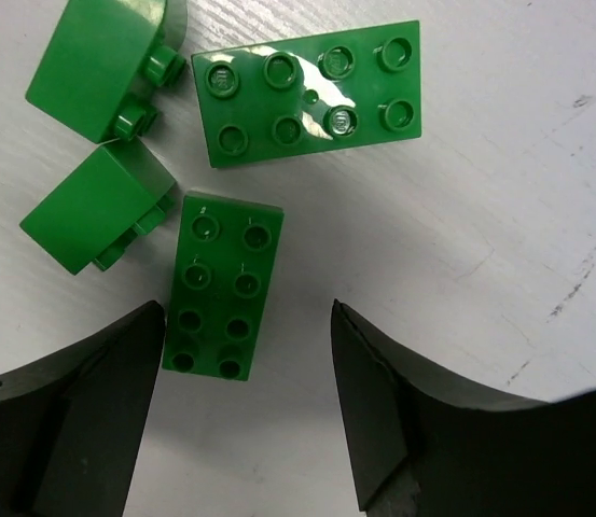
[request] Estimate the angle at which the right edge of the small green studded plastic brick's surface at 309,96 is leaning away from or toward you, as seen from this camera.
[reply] Away by 6°.
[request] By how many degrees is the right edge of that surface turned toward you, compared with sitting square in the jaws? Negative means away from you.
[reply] -1
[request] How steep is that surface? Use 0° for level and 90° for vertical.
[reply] 2°.
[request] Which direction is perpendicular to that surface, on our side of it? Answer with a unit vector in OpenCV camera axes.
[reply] (0.08, 0.33, -0.94)
